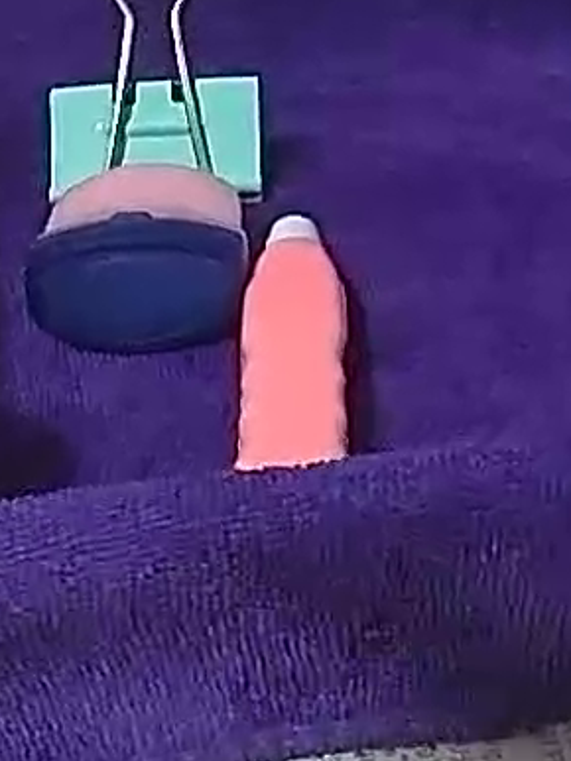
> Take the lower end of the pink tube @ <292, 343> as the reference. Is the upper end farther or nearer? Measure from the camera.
Farther.
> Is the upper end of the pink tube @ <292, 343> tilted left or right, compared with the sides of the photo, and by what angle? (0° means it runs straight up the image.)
Right by 3 degrees.
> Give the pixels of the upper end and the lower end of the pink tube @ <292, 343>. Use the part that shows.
<299, 215> and <286, 472>
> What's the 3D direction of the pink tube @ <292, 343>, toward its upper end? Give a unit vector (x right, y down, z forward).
(0.03, -0.60, 0.80)
